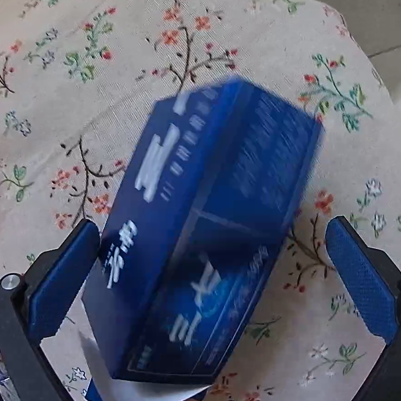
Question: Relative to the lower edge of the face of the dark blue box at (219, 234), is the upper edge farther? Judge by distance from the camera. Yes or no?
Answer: no

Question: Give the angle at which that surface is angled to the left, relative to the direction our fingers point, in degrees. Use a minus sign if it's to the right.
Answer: -23

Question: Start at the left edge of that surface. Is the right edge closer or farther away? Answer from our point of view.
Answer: farther away

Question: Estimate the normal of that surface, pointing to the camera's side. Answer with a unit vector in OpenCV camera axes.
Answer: [0.34, 0.15, -0.93]

